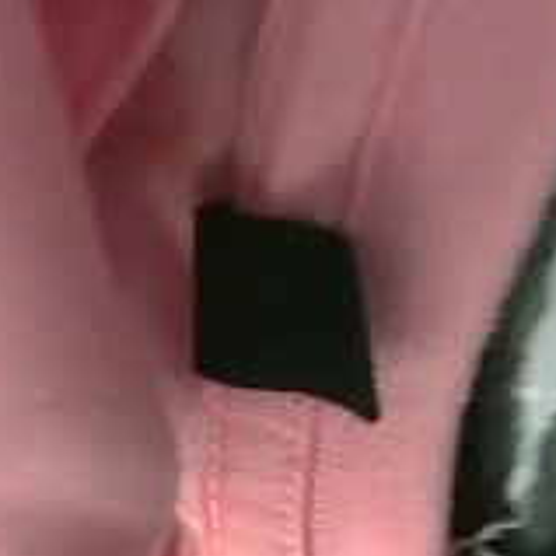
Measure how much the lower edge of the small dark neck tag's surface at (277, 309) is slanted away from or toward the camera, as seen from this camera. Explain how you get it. Normal (right, down, forward): [-0.24, 0.51, -0.83]
Result: Away by 33°.
